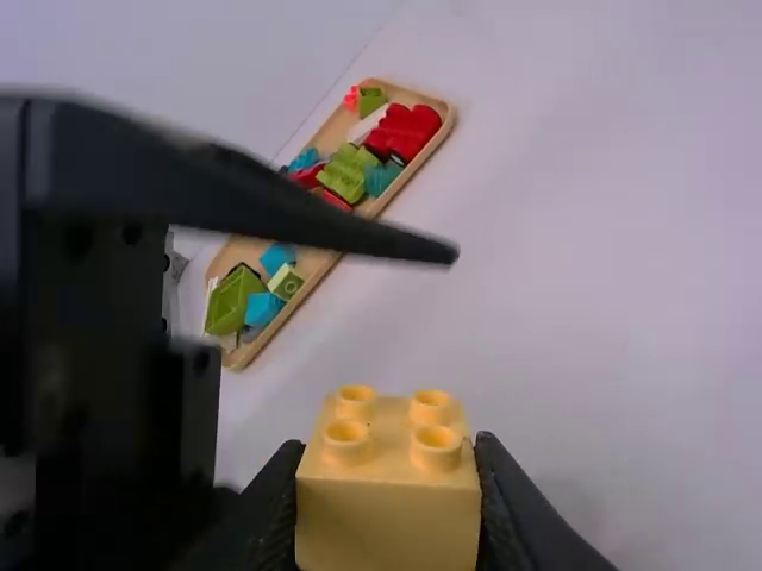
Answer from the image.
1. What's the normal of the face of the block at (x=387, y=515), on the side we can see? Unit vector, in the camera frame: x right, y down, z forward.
[-0.07, 0.27, -0.96]
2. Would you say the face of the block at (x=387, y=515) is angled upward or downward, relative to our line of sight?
Down.
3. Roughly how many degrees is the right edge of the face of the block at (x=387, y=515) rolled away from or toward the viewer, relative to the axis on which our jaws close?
3 deg toward.
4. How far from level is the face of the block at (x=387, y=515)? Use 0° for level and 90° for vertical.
61 deg.
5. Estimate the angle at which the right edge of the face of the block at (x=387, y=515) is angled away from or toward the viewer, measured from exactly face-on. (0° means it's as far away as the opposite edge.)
4 deg toward.
